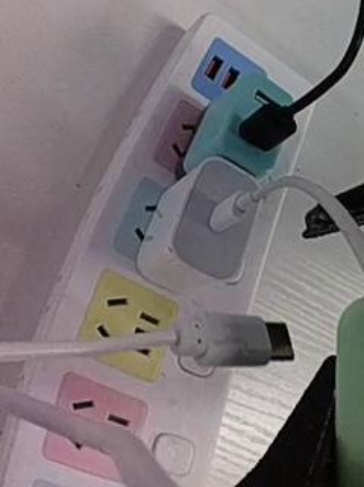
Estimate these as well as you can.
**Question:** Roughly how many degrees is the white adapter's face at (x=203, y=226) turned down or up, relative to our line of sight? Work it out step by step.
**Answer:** Normal (right, down, forward): x=0.26, y=-0.23, z=-0.94
Result: 16° up

